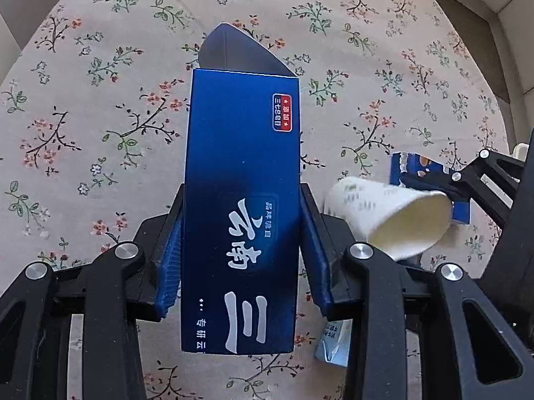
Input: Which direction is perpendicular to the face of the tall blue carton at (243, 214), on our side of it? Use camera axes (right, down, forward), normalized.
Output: (0.20, 0.02, -0.98)
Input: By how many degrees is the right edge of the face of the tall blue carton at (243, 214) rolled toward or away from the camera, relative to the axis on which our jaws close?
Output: Away by 7°.
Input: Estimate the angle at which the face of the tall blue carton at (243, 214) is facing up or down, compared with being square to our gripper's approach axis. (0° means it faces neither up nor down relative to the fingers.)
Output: Up by 29°.
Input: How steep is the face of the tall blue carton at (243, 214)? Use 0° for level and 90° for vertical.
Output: 11°.
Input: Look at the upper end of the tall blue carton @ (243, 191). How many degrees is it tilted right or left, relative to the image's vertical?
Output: Right by 3°.
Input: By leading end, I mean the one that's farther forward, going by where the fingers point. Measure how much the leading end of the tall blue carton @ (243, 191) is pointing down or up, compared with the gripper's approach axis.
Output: Up by 60°.
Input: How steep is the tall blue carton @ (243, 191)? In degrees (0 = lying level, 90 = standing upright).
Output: 10°.
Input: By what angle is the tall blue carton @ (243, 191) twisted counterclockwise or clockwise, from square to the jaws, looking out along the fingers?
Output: Clockwise by 3°.
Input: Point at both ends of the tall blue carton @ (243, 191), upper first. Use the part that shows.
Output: (250, 26) and (236, 354)
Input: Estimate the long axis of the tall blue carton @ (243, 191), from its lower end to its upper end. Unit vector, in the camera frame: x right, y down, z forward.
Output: (0.04, -1.00, -0.01)
